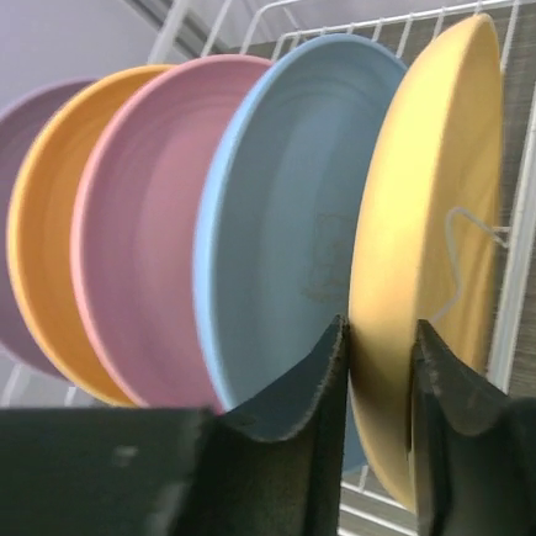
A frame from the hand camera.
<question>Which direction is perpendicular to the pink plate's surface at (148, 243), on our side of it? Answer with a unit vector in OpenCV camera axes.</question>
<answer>(0.56, -0.05, -0.83)</answer>
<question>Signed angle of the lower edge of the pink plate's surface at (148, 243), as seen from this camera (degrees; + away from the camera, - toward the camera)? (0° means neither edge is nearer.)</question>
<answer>-6</answer>
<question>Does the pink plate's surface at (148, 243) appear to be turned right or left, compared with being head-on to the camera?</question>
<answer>Right</answer>
